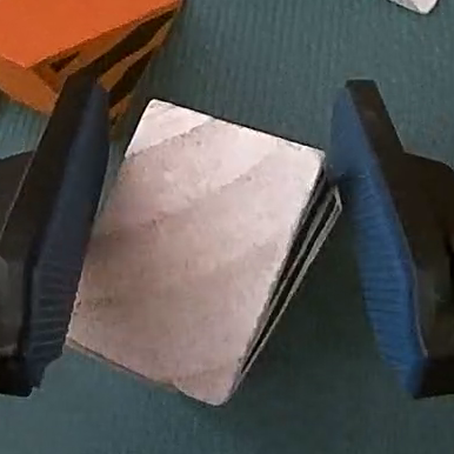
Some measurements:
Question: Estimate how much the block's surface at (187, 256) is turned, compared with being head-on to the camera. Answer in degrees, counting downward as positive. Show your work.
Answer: Normal (right, down, forward): [-0.22, -0.19, -0.96]
Result: -9

